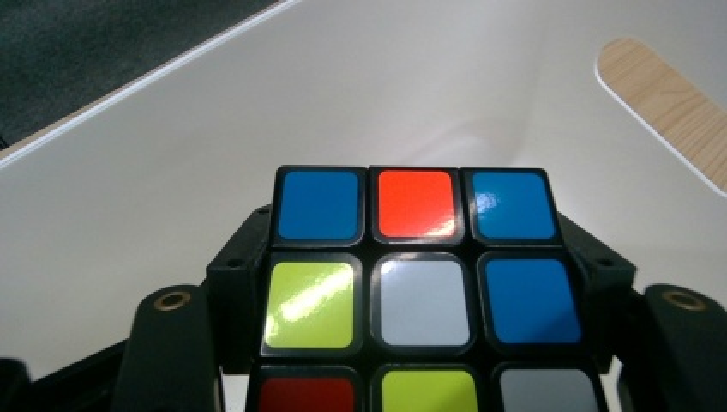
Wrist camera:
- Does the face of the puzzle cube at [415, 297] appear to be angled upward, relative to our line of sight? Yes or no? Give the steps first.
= Normal (right, down, forward): [0.01, -0.48, -0.88]
Result: Yes.
